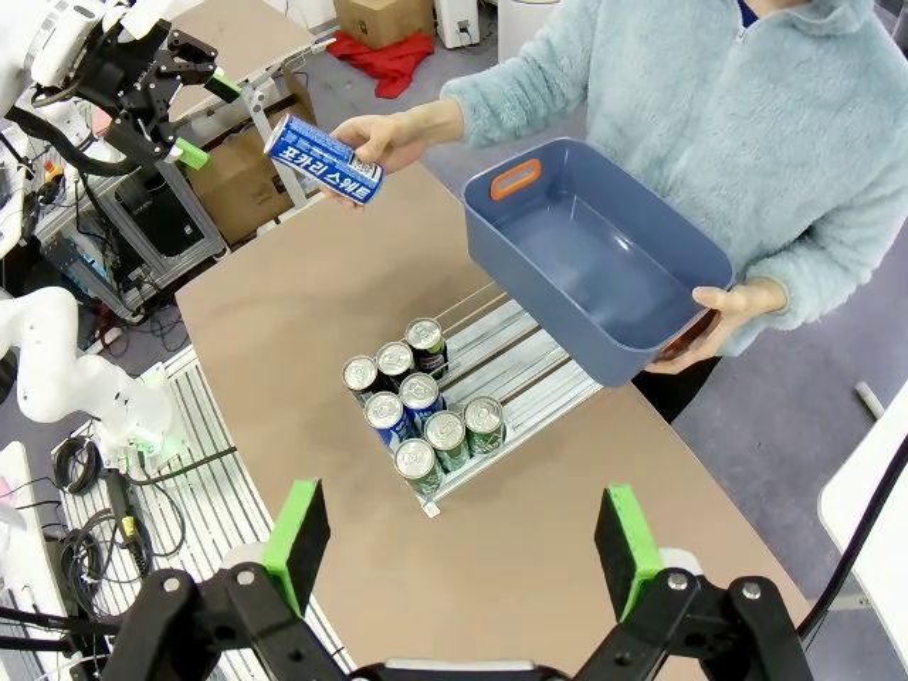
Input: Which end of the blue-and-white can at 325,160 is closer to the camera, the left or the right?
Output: left
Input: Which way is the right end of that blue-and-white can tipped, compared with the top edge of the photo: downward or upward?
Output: down
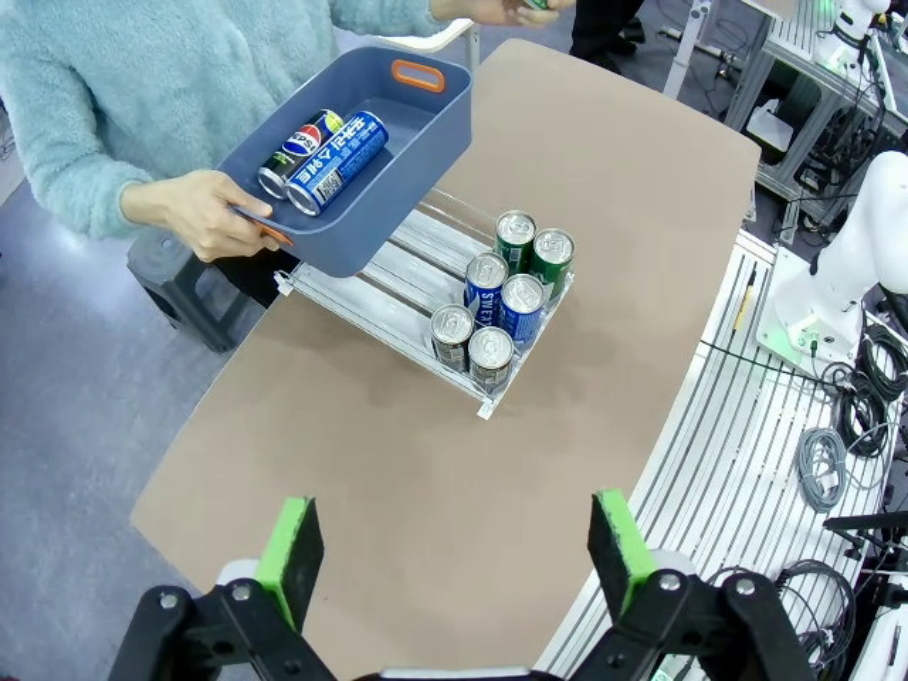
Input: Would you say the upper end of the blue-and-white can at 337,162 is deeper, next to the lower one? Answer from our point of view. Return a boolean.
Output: true
